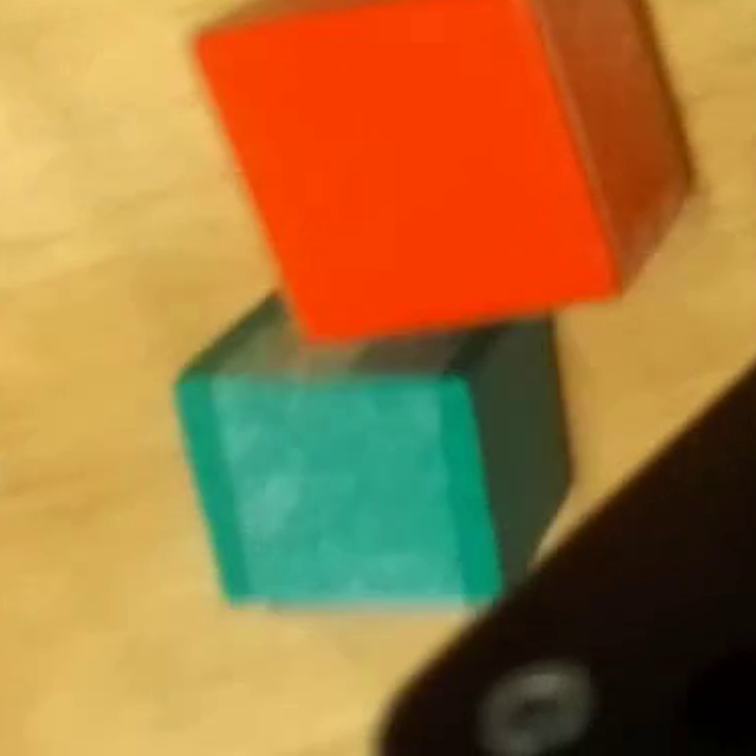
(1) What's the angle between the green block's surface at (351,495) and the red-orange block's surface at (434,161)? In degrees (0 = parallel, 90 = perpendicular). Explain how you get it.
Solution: Normal (right, down, forward): x=-0.40, y=0.51, z=-0.76
Other normal: x=-0.40, y=0.49, z=-0.77
Result: 1°
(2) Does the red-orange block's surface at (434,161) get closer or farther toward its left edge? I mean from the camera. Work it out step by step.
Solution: Normal (right, down, forward): x=-0.40, y=0.49, z=-0.77
Result: farther
